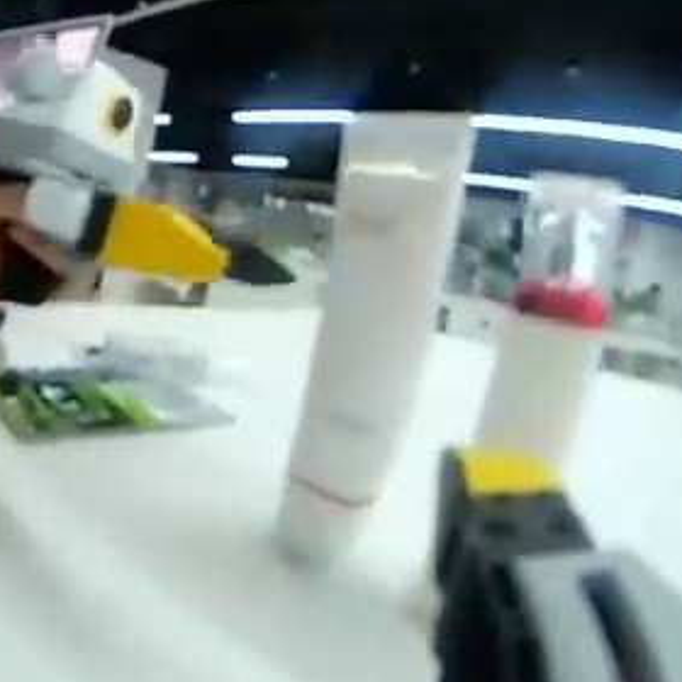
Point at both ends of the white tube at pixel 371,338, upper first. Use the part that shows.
407,106 and 305,562
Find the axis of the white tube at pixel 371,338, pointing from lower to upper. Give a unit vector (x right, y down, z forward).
x=0.21, y=-0.97, z=-0.11
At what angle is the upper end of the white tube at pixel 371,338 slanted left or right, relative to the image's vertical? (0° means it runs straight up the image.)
right by 13 degrees
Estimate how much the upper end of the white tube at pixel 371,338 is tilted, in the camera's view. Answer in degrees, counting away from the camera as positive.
-7
